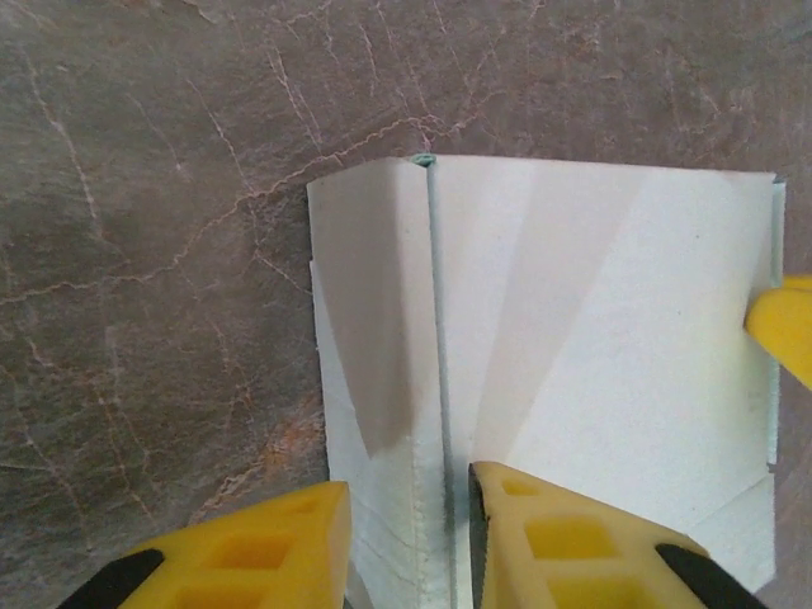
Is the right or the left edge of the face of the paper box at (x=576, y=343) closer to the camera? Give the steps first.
Normal (right, down, forward): [0.56, 0.07, -0.82]
Result: Left.
